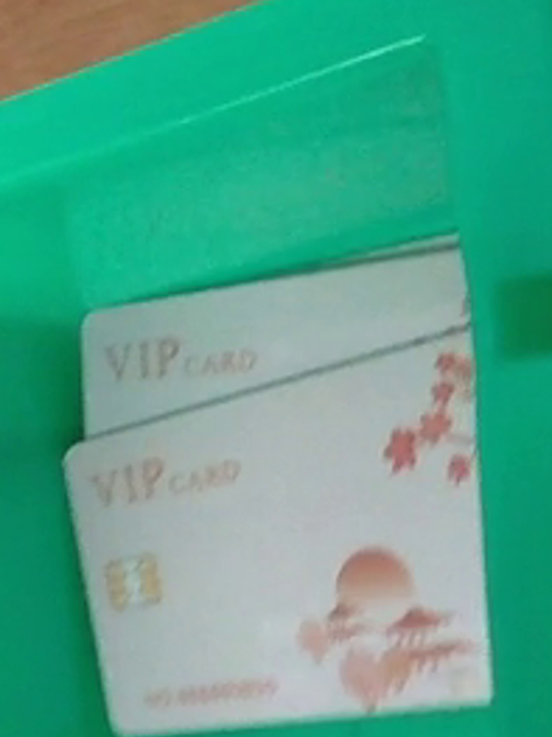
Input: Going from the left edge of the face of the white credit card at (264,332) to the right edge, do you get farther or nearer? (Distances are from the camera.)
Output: nearer
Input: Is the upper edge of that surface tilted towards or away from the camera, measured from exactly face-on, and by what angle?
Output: 3° away from the camera
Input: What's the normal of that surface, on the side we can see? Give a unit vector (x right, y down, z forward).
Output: [-0.47, -0.02, -0.88]
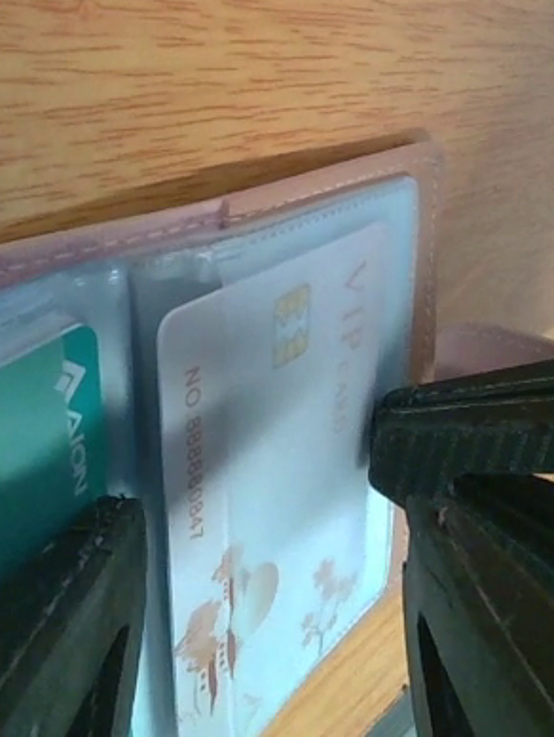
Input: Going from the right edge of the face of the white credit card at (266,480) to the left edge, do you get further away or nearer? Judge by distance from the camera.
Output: nearer
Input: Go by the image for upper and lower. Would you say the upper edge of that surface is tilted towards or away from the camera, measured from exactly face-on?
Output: towards the camera
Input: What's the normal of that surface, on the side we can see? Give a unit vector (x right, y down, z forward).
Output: [0.76, 0.29, -0.58]
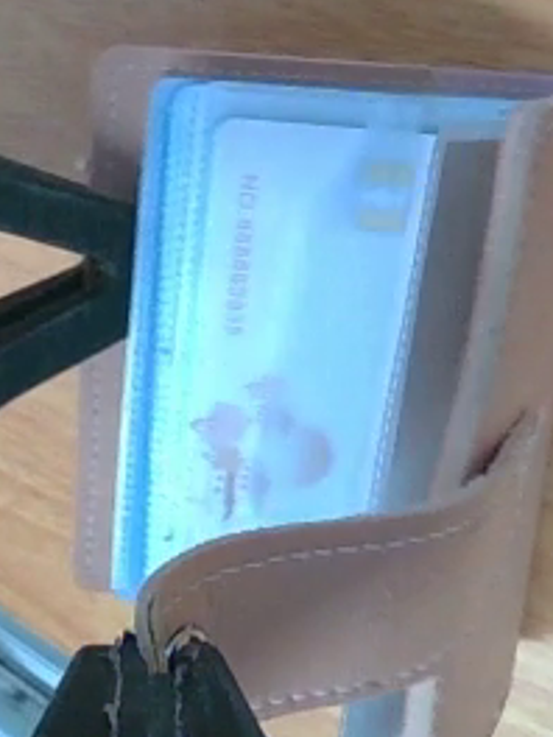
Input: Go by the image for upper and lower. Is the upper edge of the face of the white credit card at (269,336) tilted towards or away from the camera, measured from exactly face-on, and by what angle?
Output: 18° towards the camera
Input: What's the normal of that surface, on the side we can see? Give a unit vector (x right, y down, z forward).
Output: [-0.30, 0.32, -0.90]
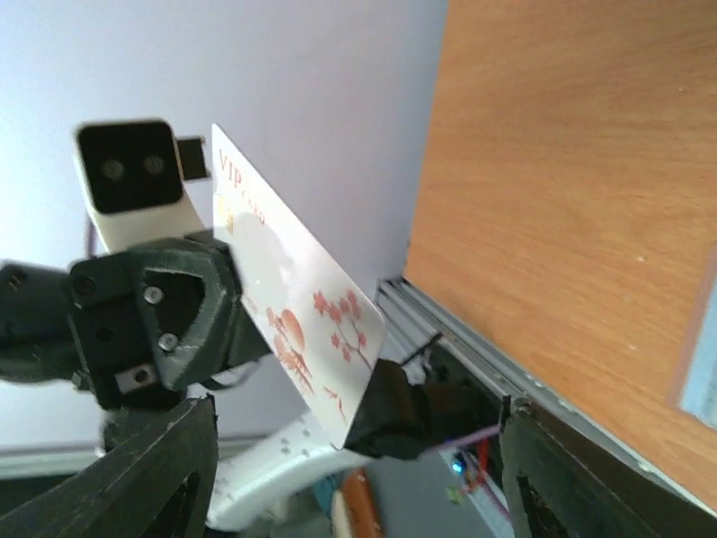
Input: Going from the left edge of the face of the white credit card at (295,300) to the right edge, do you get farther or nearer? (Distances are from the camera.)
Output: nearer
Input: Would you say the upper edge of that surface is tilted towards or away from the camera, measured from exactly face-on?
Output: towards the camera
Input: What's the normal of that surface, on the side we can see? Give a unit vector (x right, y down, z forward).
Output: [-0.80, 0.24, -0.54]
